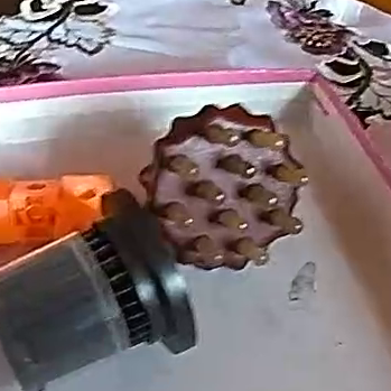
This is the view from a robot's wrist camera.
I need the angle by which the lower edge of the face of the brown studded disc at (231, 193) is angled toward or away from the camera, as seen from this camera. 5 deg away
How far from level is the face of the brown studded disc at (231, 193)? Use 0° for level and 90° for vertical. 54 deg
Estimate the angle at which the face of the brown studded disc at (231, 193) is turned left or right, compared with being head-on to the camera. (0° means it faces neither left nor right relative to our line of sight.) 21 deg right
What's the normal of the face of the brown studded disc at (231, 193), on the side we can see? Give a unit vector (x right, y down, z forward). x=0.31, y=0.08, z=-0.95
